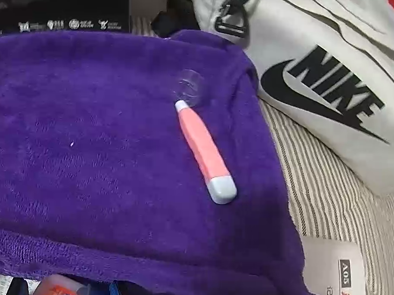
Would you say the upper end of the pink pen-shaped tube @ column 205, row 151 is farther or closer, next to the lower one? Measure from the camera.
Farther
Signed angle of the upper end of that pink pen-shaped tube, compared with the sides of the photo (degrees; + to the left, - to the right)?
27
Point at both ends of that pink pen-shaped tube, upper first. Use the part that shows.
column 177, row 101 and column 228, row 202
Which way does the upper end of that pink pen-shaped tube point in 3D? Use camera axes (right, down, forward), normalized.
(-0.36, -0.74, 0.57)
